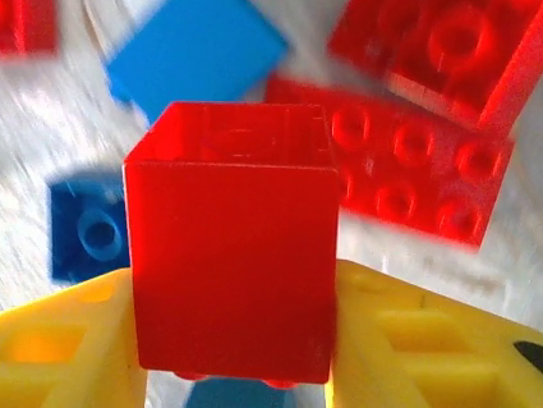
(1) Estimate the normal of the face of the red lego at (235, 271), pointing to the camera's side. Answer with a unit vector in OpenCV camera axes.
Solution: (-0.02, 0.45, -0.89)
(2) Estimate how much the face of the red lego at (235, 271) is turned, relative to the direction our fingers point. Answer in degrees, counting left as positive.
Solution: 6
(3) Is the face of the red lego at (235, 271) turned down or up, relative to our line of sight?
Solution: down
